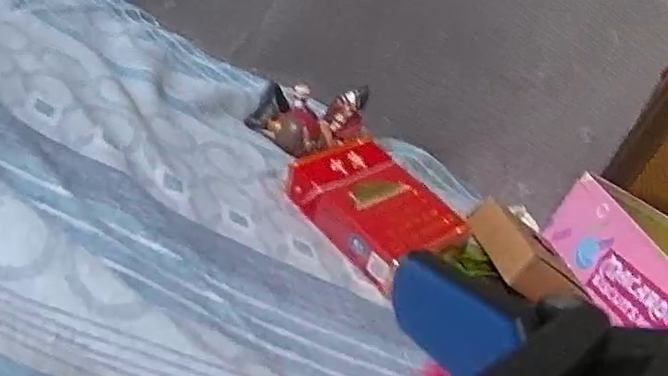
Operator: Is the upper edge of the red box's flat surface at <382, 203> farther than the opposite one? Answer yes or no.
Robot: yes
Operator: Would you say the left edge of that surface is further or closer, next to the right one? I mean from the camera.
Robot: closer
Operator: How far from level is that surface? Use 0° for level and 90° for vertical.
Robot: 25°
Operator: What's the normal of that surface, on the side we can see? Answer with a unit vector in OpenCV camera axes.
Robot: (0.23, -0.76, -0.62)
